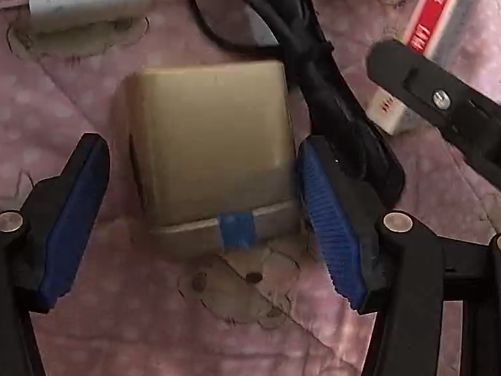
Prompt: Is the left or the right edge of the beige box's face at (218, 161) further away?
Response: Right.

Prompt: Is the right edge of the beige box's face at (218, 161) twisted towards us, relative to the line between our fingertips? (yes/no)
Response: No.

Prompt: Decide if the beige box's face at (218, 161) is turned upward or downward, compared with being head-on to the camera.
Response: Down.

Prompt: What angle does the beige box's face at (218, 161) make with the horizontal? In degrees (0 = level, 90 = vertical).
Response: 9°.

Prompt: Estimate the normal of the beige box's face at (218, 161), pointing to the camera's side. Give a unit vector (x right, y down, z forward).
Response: (0.31, 0.22, -0.92)

